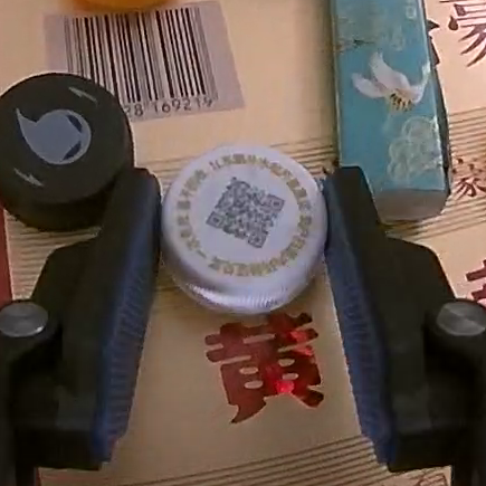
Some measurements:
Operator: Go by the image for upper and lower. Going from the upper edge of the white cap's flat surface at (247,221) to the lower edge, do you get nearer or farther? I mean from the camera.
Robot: nearer
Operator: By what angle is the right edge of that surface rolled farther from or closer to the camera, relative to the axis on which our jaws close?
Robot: farther from the camera by 6 degrees
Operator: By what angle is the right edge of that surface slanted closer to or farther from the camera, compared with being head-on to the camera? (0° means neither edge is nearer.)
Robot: farther from the camera by 8 degrees
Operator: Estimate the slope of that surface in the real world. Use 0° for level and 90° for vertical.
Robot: 2 degrees
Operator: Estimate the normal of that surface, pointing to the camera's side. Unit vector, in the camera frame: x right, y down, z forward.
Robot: (0.12, -0.32, -0.94)
